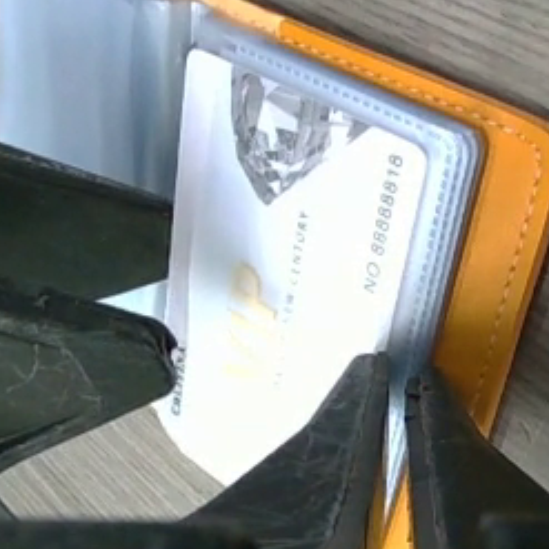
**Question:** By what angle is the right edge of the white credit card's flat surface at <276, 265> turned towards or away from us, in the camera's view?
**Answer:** 45 degrees towards.

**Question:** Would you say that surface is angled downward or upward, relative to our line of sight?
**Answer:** Down.

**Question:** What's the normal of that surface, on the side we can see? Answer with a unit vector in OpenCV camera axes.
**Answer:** (-0.68, 0.28, -0.67)

